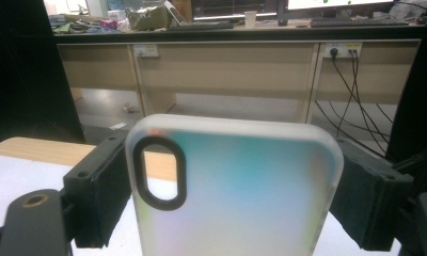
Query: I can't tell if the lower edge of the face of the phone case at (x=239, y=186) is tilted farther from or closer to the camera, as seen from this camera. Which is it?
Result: Farther from the camera.
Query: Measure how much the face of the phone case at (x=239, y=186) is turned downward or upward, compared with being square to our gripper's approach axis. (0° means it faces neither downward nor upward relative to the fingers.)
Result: Downward by 5 deg.
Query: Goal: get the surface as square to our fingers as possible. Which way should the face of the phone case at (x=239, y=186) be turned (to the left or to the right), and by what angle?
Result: Turn it to the right by 6 deg.
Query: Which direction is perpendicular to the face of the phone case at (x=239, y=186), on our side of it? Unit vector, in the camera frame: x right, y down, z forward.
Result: [-0.05, 0.38, -0.92]
